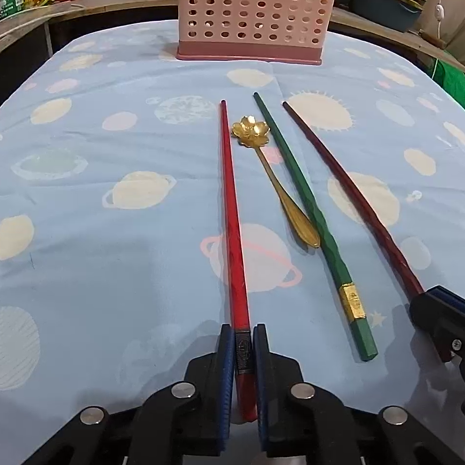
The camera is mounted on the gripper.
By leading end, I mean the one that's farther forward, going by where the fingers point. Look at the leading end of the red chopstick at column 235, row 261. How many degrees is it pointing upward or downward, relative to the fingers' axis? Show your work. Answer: Ends: upper column 222, row 100; lower column 250, row 421
Axis, lower to upper (right, down, forward): (-0.07, -0.79, 0.61)
Fingers: (0.02, -0.19, 0.98)
Result: upward by 41°
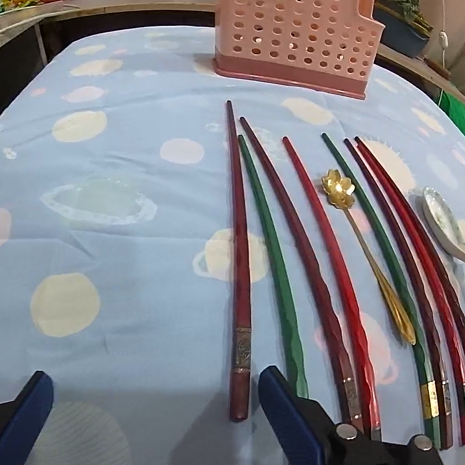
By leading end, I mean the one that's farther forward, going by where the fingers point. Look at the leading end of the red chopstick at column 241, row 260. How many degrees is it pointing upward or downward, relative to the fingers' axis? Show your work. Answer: Ends: upper column 228, row 101; lower column 237, row 421
Axis, lower to upper (right, down, forward): (-0.01, -0.79, 0.61)
Fingers: (-0.26, -0.09, 0.96)
Result: upward by 48°
